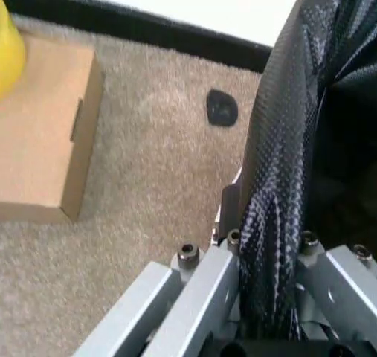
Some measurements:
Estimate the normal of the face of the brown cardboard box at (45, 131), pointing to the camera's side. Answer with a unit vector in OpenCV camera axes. [0.13, -0.38, -0.92]
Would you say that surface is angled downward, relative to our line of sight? No.
